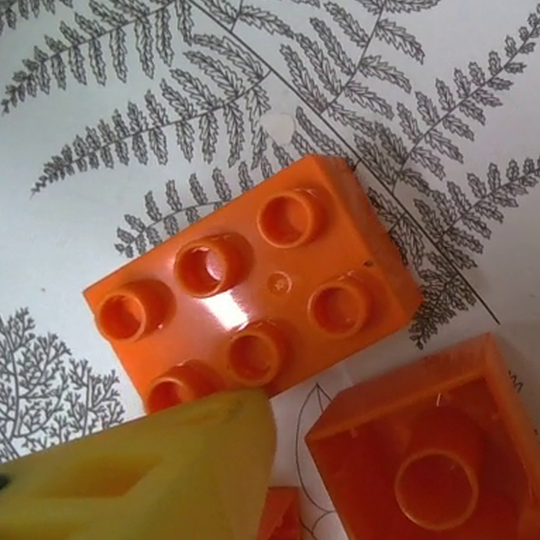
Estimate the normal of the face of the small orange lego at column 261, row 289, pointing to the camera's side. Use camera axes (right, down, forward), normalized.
x=-0.39, y=0.16, z=-0.90

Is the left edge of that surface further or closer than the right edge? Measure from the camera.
Further.

